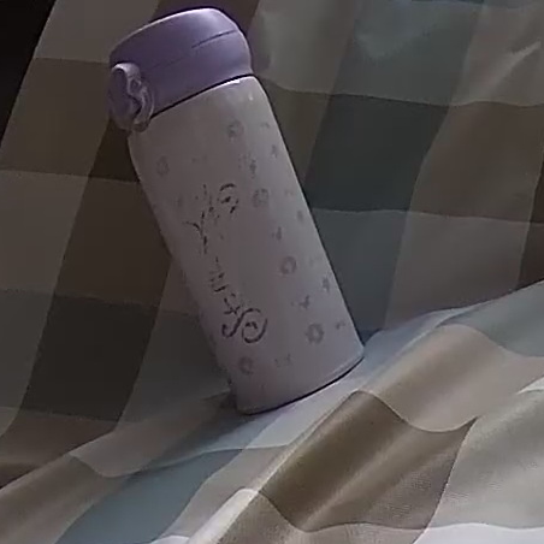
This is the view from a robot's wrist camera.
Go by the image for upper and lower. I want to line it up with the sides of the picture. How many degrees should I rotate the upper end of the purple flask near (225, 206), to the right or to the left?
turn it 25 deg to the right
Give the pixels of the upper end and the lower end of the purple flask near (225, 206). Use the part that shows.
(145, 24) and (314, 391)
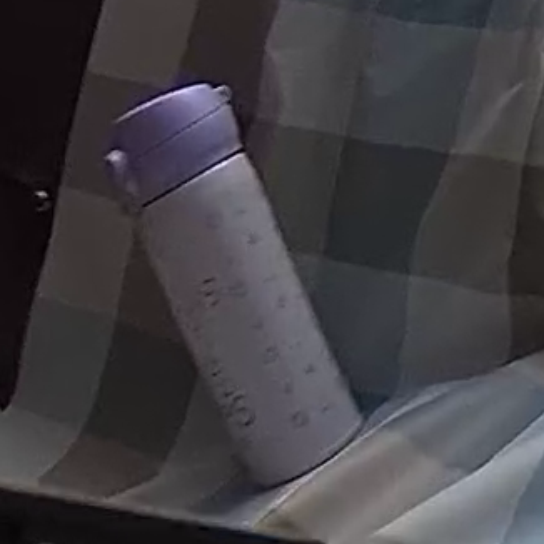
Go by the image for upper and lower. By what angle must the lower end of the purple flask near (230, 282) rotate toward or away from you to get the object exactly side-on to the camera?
turn it 6 deg toward me
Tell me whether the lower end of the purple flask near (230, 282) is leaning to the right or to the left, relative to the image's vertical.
to the right
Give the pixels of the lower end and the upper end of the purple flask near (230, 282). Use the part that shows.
(317, 468) and (156, 94)
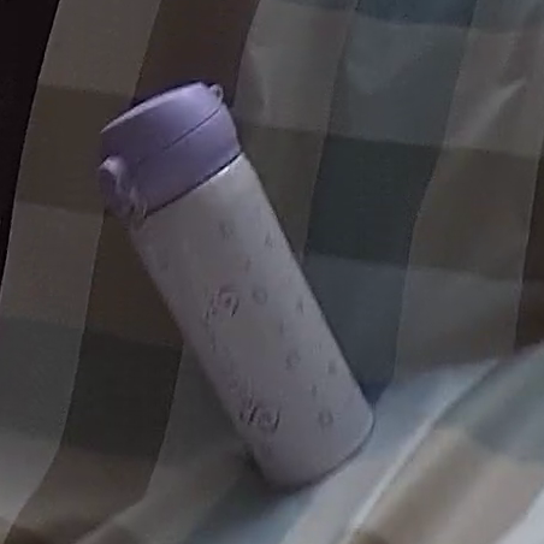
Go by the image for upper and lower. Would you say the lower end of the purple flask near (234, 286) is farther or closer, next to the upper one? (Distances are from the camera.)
farther
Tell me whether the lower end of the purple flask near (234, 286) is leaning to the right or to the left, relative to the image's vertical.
to the right
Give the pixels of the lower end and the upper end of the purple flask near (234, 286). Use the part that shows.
(334, 471) and (149, 97)
